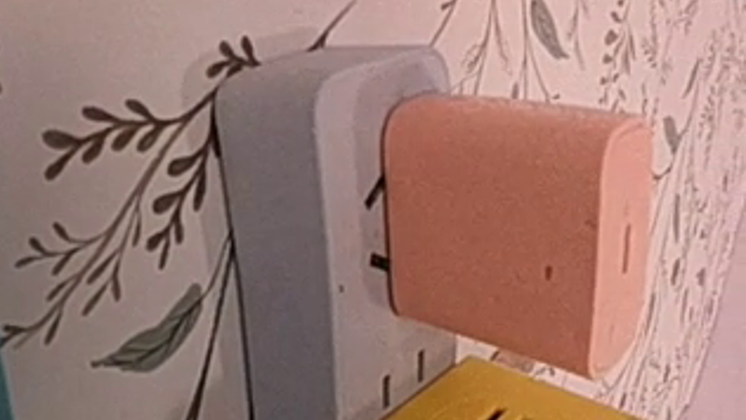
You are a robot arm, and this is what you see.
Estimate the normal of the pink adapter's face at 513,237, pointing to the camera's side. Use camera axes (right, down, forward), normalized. [-0.59, 0.27, -0.76]
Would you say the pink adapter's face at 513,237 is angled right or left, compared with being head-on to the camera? Left.
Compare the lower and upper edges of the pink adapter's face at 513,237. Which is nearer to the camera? Upper.
